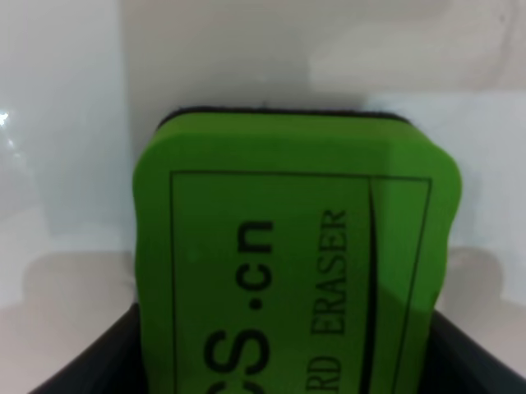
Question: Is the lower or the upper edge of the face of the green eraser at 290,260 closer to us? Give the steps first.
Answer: Normal (right, down, forward): x=0.04, y=0.34, z=-0.94
Result: The upper edge

